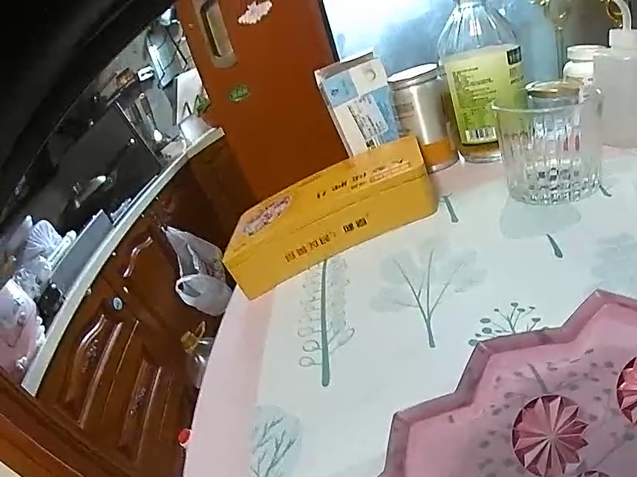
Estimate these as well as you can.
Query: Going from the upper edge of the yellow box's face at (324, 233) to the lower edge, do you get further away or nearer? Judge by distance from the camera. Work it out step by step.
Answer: Normal (right, down, forward): (-0.12, 0.31, -0.94)
Result: Further away.
